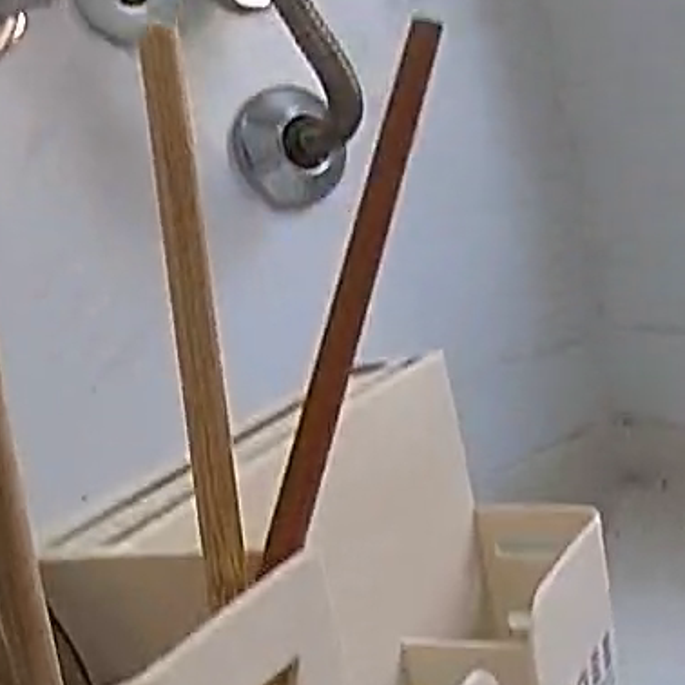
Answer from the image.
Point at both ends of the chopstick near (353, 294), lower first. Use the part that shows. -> (276, 574) and (429, 19)
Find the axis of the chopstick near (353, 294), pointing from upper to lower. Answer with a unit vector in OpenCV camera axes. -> (-0.27, 0.96, 0.07)
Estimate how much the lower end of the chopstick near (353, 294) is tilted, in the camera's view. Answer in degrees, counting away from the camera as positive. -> 2
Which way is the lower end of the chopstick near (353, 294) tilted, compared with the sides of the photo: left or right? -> Left
